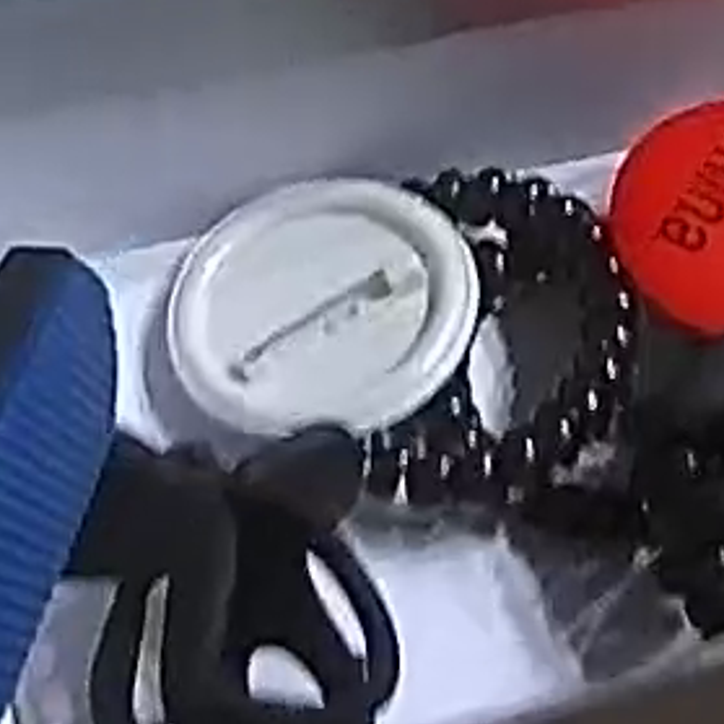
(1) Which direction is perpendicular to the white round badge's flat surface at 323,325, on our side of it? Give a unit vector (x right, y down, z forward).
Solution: x=-0.23, y=-0.54, z=-0.81
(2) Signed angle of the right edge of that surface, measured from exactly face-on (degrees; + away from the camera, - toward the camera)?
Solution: -17
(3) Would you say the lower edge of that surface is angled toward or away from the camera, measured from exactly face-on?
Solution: toward the camera
